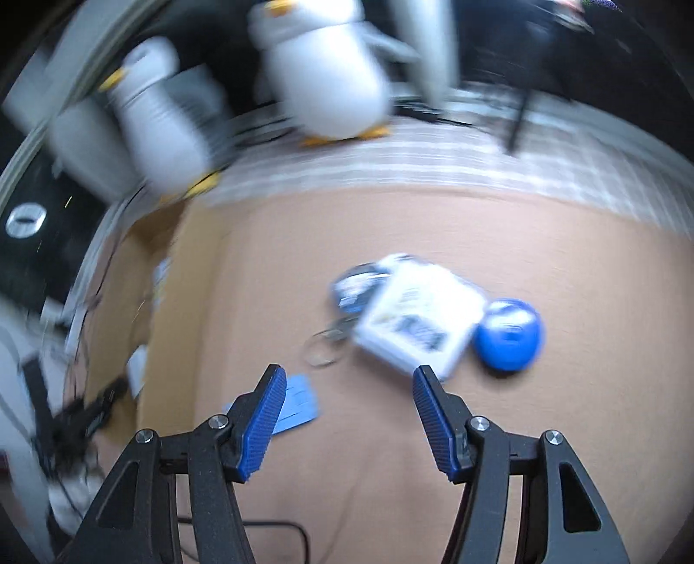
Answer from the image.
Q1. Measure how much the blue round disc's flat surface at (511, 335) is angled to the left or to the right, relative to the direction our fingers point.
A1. Left by 19 degrees

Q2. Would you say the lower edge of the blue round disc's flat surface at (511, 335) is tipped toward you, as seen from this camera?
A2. Yes

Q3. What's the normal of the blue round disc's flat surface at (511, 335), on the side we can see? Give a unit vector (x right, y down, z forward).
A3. [-0.27, -0.39, -0.88]

